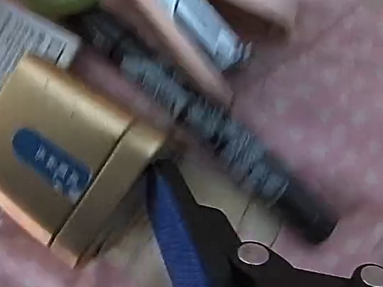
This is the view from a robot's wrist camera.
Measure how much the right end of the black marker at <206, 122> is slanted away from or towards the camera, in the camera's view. 8° towards the camera.
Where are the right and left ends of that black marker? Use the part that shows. <326, 238> and <79, 8>
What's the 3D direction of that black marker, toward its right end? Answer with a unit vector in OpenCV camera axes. x=0.72, y=0.68, z=-0.11
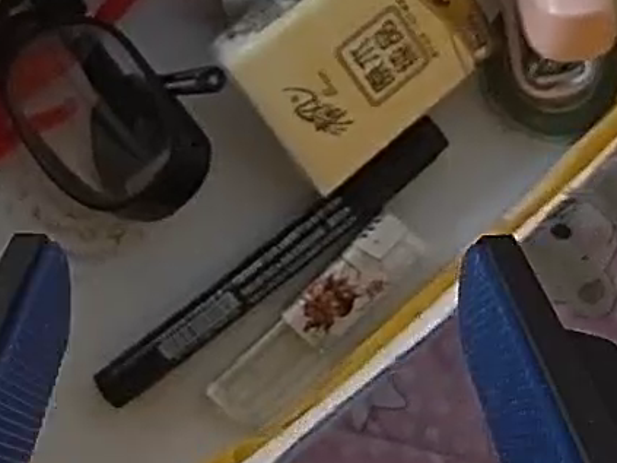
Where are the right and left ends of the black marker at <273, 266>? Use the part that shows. <442, 132> and <100, 393>
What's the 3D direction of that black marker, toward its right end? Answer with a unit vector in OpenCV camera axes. x=0.79, y=-0.62, z=0.01
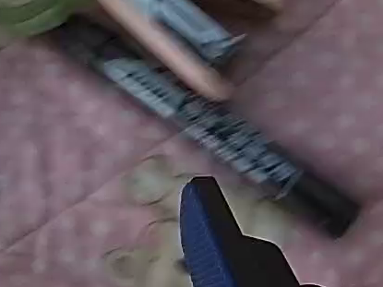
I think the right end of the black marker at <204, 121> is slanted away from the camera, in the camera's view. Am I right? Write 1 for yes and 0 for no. 0
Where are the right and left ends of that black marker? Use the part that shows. <350, 225> and <57, 17>
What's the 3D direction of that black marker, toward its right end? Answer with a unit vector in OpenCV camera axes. x=0.80, y=0.58, z=-0.17
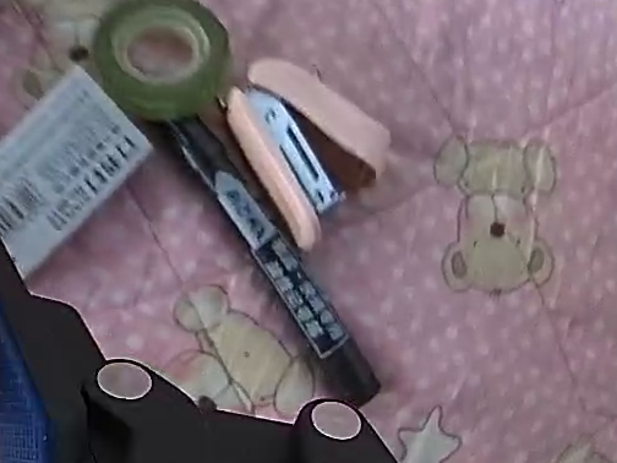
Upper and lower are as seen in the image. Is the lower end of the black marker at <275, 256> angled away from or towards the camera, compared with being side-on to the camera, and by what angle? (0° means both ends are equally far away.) 5° away from the camera.
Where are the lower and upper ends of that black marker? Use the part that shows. <366, 403> and <174, 113>
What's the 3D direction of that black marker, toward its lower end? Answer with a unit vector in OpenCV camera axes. x=0.60, y=0.79, z=0.08
